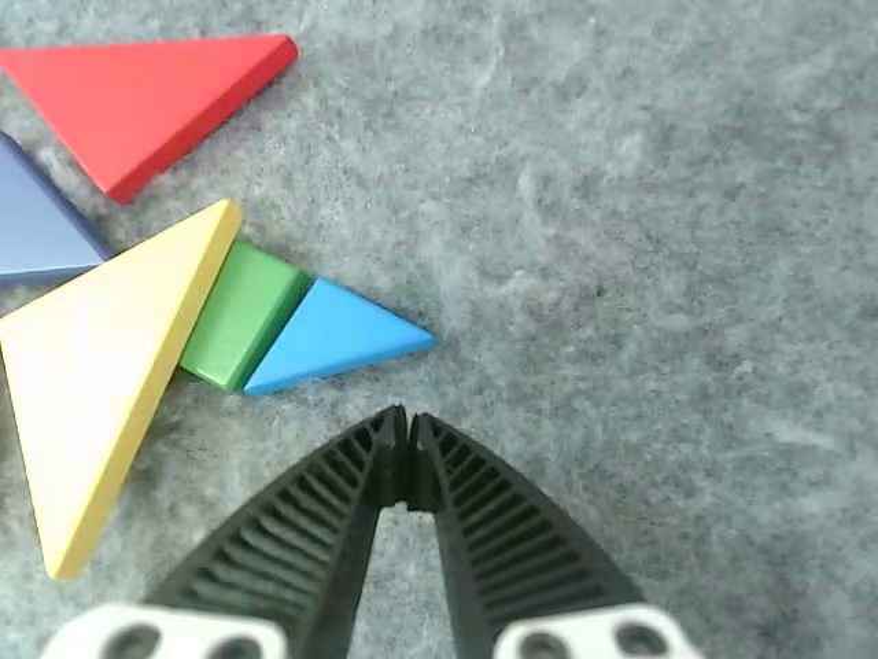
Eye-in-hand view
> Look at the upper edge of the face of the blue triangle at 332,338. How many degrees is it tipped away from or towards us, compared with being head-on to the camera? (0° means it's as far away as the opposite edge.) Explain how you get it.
Normal (right, down, forward): (-0.15, -0.27, -0.95)
Result: 16 degrees away
